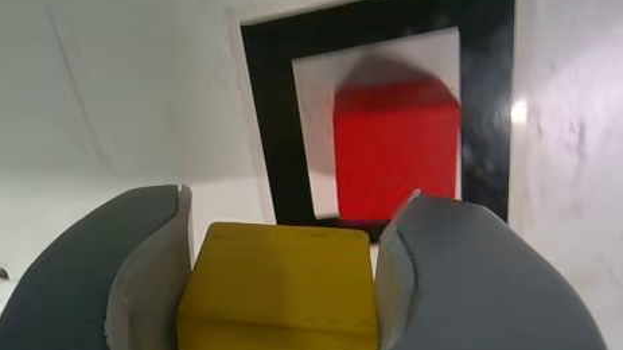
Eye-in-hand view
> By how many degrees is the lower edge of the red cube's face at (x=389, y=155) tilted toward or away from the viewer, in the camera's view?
16° away
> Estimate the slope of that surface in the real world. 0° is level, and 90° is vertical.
5°
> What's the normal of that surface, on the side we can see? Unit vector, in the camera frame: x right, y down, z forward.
(-0.09, 0.31, -0.95)
